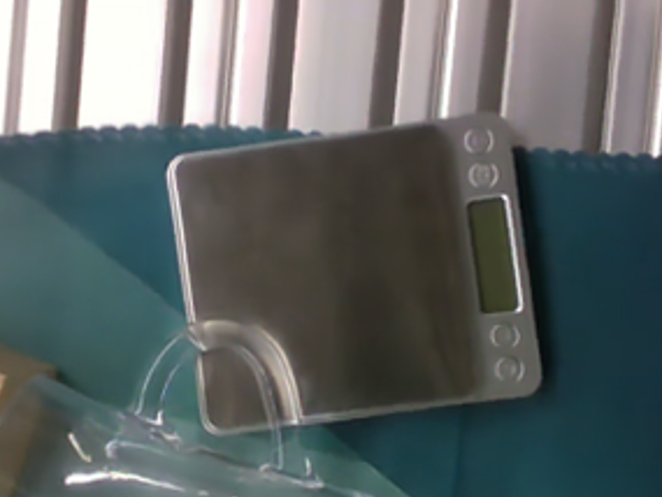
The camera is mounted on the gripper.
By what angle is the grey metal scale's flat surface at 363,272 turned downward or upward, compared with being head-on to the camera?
up by 3°
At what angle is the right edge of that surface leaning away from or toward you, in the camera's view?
away by 2°
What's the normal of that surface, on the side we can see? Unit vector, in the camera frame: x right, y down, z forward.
(0.00, -0.07, -1.00)
